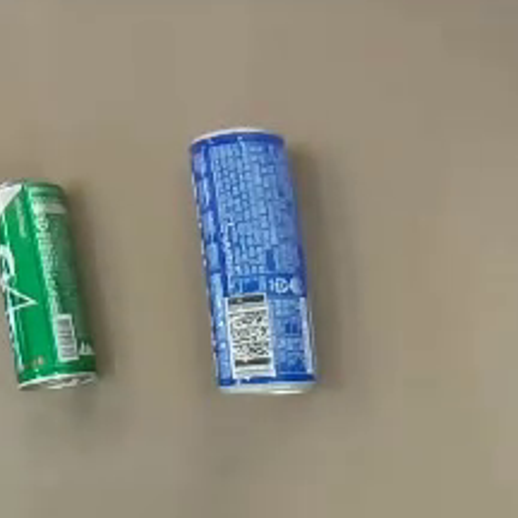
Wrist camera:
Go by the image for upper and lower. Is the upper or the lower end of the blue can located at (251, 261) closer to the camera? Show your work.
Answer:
Ends: upper (233, 129); lower (264, 394)
Axis, lower to upper (right, down, forward): x=-0.09, y=-0.98, z=0.16
Result: the lower end
